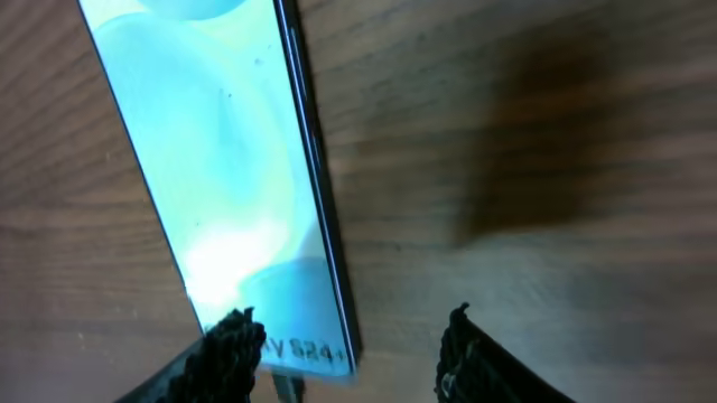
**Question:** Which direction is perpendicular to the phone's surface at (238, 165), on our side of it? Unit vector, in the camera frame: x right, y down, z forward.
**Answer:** x=-0.34, y=0.37, z=-0.86

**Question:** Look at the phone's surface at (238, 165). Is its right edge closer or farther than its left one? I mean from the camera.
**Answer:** closer

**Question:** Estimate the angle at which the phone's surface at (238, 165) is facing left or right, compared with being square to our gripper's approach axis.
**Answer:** left by 20°

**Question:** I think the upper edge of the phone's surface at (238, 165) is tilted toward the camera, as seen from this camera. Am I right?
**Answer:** yep

